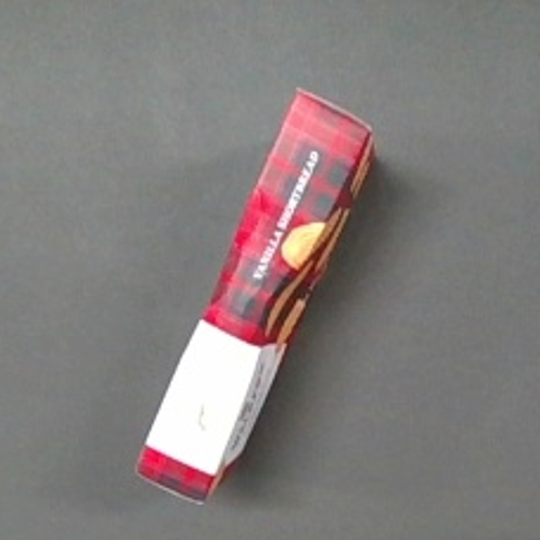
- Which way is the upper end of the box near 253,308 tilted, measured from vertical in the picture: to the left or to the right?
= right
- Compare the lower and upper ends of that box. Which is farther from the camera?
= lower
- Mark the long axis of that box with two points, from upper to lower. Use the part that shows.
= 346,112 and 168,489
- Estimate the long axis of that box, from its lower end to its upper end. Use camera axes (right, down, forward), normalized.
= x=0.45, y=-0.89, z=-0.10
